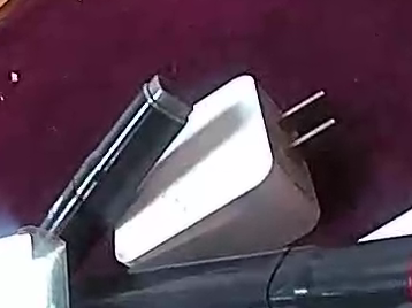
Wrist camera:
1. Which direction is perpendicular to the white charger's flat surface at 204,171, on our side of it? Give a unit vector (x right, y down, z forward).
x=-0.59, y=-0.57, z=-0.58
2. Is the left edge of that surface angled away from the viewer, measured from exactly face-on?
Yes
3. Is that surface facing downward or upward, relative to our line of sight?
Upward
